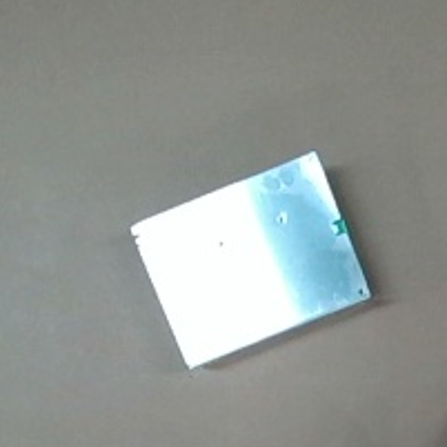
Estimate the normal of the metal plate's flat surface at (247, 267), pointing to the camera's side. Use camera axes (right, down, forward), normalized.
(-0.18, -0.11, -0.98)
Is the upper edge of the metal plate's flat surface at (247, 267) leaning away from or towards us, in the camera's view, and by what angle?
4 degrees away from us
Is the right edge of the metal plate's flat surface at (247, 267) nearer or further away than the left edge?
Nearer
